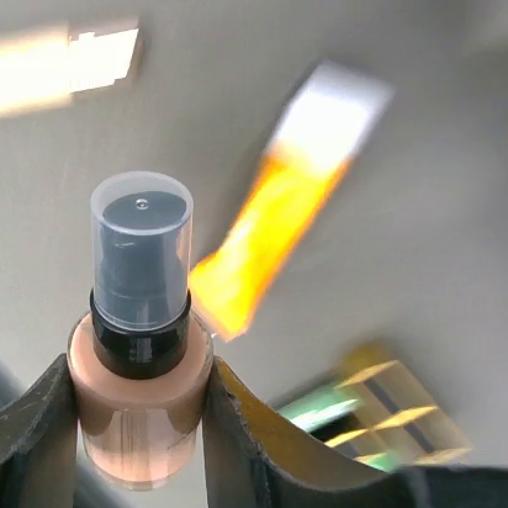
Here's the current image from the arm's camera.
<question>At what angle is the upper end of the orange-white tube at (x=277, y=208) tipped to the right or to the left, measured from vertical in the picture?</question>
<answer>32 degrees right</answer>
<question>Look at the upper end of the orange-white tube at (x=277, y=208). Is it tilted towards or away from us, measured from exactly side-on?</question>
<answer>towards</answer>
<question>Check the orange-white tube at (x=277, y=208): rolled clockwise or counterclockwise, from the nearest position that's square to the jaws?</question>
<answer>CW</answer>
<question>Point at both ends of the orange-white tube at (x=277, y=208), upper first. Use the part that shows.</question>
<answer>(x=362, y=71) and (x=204, y=326)</answer>
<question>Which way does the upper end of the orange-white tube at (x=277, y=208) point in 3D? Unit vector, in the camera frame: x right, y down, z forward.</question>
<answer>[0.51, -0.83, -0.25]</answer>
